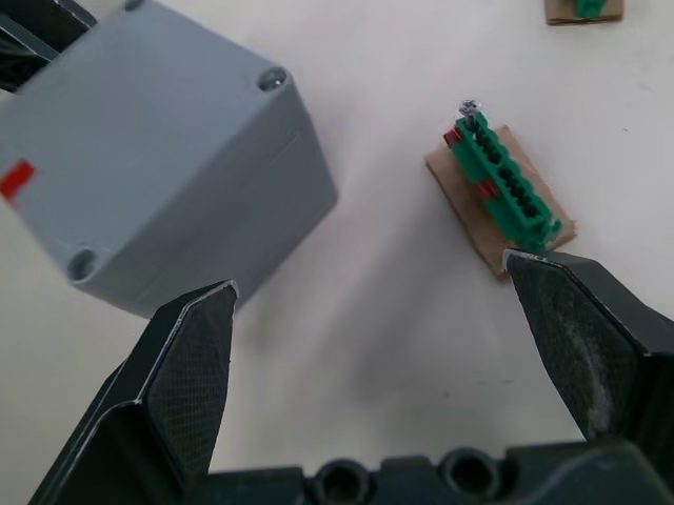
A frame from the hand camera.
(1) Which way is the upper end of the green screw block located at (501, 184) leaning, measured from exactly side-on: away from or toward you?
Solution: away from me
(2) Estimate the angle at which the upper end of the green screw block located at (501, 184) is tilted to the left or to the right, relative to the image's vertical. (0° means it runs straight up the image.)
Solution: 34° to the left
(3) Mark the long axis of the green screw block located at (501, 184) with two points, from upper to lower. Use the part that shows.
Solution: (457, 120) and (545, 249)
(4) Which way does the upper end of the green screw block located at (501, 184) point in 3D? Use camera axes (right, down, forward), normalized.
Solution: x=-0.40, y=-0.85, z=0.35
